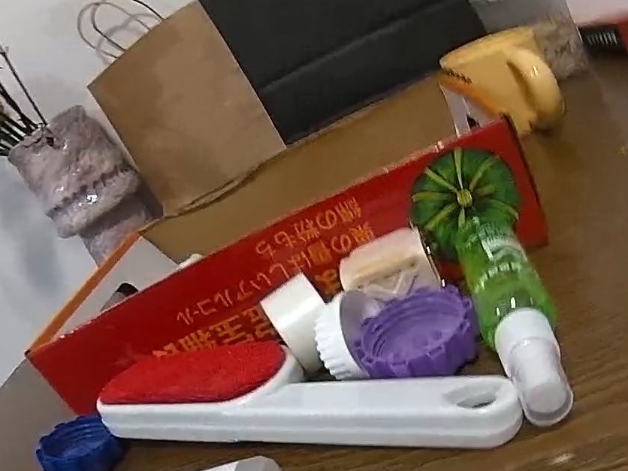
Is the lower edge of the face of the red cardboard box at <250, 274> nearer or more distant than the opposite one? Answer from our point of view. More distant
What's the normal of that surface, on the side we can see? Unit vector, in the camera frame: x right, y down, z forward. [-0.05, 0.38, -0.92]
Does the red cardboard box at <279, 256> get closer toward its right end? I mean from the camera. Yes
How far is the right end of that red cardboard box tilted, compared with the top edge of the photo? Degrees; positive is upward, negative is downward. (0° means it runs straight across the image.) 28
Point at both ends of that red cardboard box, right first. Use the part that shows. <517, 136> and <44, 388>
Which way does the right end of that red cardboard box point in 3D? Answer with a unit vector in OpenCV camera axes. [0.86, -0.46, -0.24]
